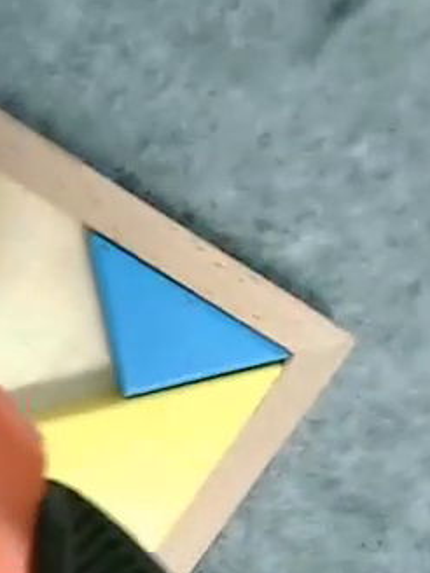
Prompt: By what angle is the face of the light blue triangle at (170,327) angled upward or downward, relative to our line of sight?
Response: 8 degrees down.

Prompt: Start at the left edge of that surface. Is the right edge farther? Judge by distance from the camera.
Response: Yep.

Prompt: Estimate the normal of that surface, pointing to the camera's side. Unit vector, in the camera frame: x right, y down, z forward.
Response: [0.28, 0.08, -0.96]

